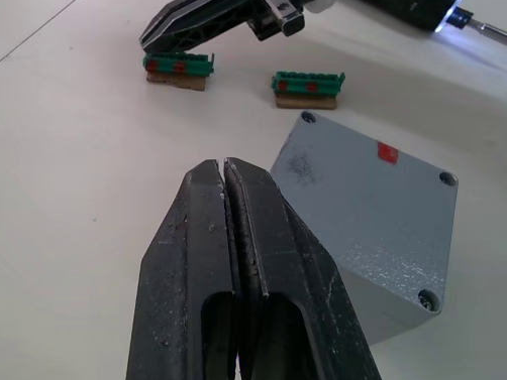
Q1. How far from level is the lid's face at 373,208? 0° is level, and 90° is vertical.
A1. 1 degree

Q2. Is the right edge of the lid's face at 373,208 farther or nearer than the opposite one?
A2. farther

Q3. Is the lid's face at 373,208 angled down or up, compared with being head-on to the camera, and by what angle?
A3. 34 degrees up

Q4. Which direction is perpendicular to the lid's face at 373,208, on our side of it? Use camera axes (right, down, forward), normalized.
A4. (0.22, -0.53, -0.82)

